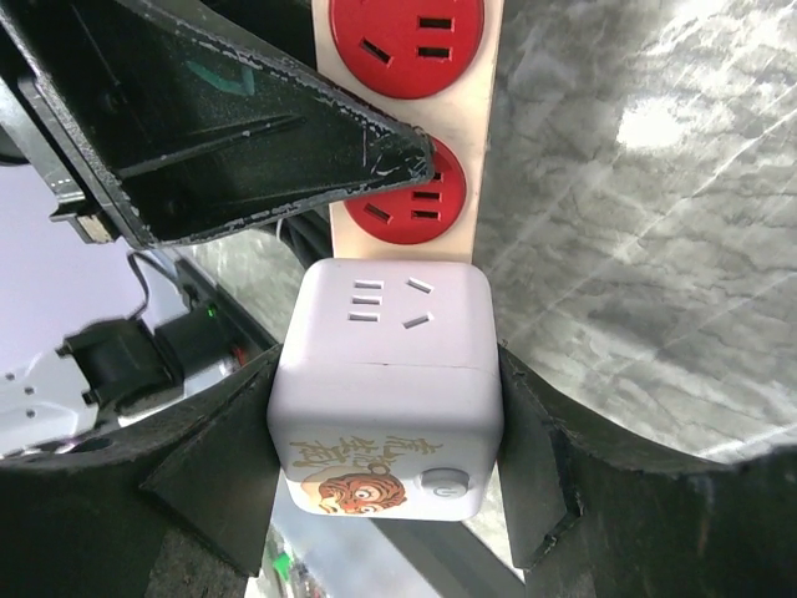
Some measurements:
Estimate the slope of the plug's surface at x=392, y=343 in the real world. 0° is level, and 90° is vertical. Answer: 83°
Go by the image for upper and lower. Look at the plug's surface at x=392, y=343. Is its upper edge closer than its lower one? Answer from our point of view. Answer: no
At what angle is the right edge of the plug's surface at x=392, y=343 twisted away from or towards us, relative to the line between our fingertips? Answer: away by 1°
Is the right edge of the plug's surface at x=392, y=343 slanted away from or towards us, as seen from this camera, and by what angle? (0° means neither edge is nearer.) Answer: towards by 1°
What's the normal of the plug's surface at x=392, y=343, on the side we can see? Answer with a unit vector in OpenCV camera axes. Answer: x=0.00, y=-0.69, z=-0.72
